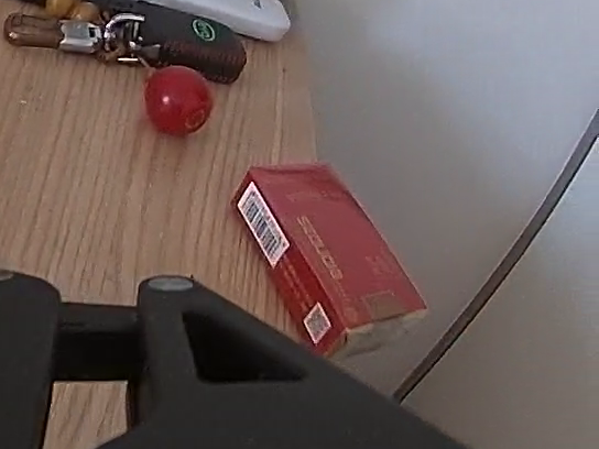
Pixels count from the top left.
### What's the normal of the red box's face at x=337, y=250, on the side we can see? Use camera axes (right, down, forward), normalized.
[0.48, -0.69, -0.54]

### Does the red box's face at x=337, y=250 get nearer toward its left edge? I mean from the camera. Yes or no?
yes

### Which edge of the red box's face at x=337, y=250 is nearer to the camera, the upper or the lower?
lower

